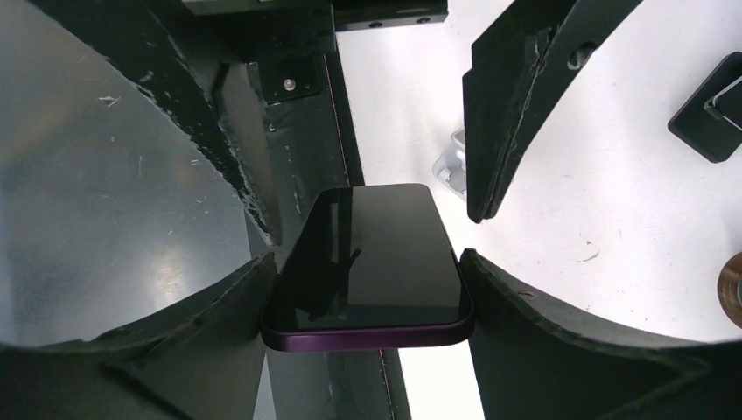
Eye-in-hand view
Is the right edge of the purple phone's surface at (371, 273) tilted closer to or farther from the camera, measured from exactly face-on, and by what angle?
closer by 5 degrees
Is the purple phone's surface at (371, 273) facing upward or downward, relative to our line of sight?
up
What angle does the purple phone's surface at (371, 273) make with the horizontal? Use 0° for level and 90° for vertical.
59 degrees
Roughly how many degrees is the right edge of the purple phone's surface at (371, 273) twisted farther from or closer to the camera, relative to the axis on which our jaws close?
closer by 3 degrees
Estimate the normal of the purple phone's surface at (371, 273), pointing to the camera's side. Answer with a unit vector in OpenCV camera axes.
[-0.05, -0.91, -0.42]
